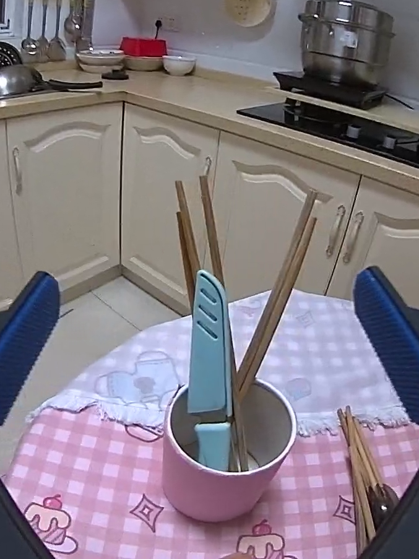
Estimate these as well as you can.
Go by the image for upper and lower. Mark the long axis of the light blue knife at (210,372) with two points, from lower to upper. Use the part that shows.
(211,471) and (208,270)
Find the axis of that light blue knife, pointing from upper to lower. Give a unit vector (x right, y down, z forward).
x=0.02, y=0.99, z=0.14
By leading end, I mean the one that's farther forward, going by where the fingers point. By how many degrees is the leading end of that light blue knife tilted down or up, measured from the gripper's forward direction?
66° up
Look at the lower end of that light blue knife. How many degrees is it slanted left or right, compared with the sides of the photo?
1° right
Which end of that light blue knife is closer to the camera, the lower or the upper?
The upper end
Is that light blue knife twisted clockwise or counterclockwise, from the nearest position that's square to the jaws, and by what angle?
1° counterclockwise
